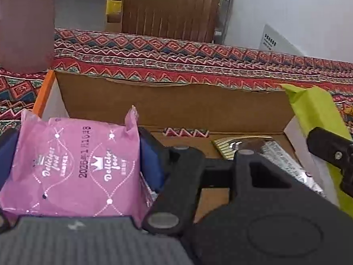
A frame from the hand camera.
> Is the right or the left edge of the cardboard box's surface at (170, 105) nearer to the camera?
Left
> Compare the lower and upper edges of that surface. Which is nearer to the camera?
Upper
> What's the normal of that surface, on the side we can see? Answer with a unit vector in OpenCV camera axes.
(0.16, 0.66, -0.73)
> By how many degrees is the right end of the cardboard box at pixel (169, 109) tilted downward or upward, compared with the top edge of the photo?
Down by 6 deg
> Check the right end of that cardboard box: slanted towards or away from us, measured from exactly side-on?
Away
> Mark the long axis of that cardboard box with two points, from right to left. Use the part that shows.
(300, 121) and (36, 92)
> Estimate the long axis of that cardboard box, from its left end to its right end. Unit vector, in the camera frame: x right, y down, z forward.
(0.95, 0.10, 0.30)
